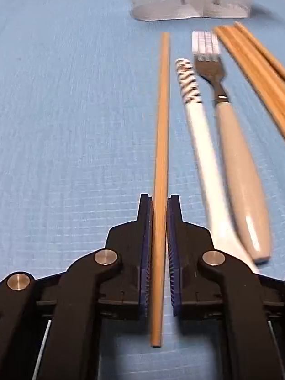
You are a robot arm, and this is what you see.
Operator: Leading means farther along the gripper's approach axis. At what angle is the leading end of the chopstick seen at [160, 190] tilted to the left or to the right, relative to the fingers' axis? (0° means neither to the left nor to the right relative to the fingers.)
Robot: Right by 2°.
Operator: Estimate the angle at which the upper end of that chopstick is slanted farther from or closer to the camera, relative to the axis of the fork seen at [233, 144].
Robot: Closer by 1°.
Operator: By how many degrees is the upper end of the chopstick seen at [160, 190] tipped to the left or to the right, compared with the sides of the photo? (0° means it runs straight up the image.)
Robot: Right by 2°.
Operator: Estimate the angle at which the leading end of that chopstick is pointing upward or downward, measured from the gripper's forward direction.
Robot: Up by 29°.
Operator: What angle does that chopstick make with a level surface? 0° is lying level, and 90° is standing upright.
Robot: 2°.
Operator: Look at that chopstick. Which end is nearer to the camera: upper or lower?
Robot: Lower.
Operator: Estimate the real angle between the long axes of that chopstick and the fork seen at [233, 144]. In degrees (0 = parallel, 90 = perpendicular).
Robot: 3°.
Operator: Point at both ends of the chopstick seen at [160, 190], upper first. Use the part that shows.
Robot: [165, 32] and [155, 346]
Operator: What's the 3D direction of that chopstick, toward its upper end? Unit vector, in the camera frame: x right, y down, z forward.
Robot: x=0.07, y=-0.83, z=0.55
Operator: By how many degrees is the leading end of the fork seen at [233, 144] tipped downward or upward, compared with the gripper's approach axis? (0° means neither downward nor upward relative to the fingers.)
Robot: Up by 28°.
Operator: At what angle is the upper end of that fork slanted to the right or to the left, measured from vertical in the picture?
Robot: Left by 15°.
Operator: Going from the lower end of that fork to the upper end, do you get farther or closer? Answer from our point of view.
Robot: Farther.
